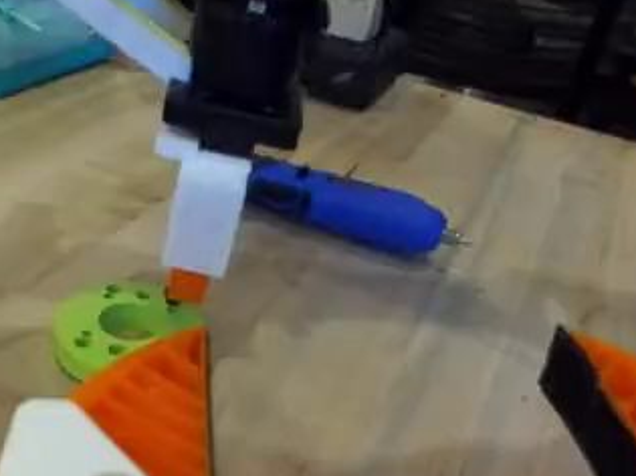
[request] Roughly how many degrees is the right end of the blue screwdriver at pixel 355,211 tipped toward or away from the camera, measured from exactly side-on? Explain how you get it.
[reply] Ends: right 466,244; left 249,178
Axis, left to right (right, down, forward): (0.94, 0.31, -0.14)
Result: 6 degrees toward the camera
